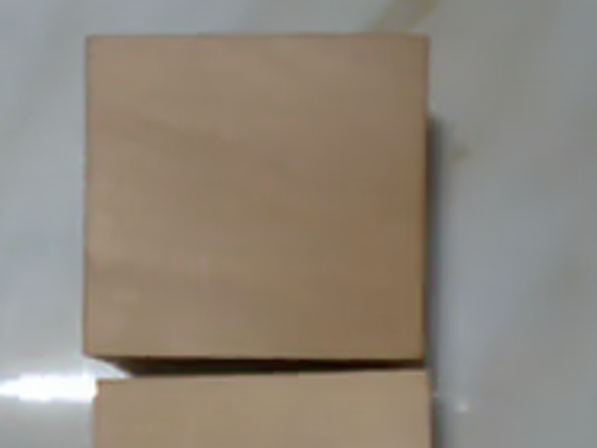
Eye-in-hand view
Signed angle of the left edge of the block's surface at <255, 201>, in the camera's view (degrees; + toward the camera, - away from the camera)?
0
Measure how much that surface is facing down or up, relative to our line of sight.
9 deg up
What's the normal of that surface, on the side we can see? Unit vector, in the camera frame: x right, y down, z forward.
(0.03, -0.15, -0.99)
